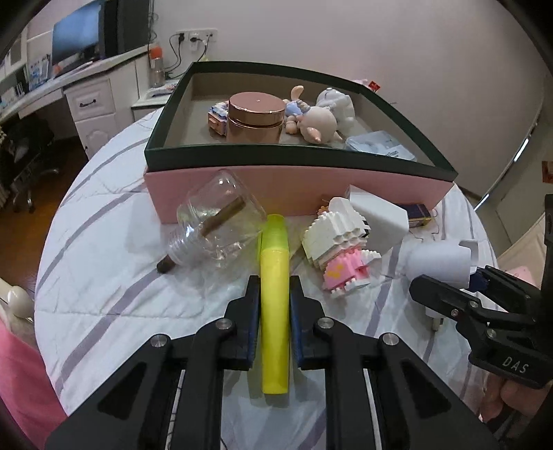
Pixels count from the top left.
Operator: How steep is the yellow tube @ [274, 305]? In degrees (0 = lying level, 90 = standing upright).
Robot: 9°
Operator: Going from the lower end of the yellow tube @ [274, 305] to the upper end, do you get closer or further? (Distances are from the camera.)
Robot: Further
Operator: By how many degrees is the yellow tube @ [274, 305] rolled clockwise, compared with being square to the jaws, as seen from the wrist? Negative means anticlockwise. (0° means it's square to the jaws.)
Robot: -1
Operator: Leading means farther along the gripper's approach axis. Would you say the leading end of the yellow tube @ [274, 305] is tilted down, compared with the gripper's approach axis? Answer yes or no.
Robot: No
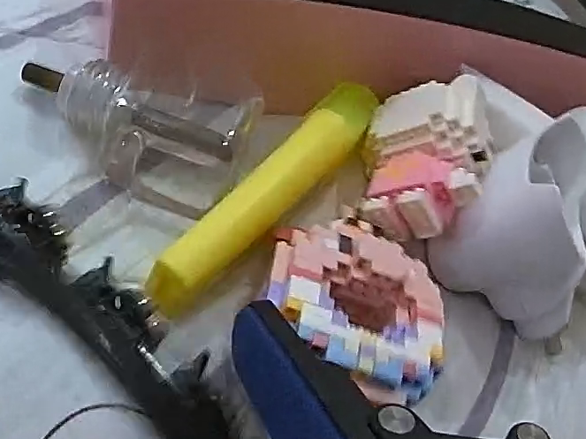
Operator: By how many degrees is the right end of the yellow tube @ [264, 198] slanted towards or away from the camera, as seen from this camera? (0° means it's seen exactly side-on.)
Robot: Away by 41°
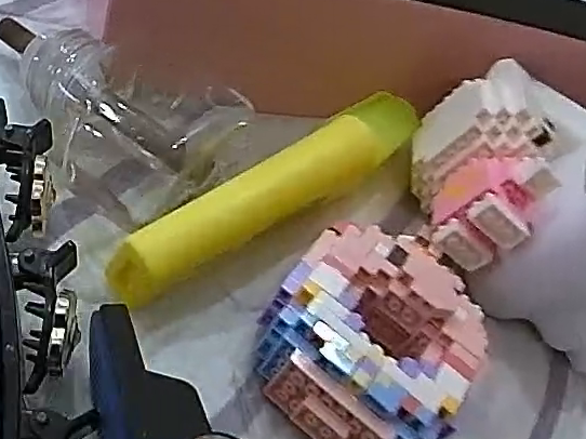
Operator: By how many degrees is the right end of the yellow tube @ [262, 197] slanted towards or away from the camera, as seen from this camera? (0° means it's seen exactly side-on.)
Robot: Away by 39°
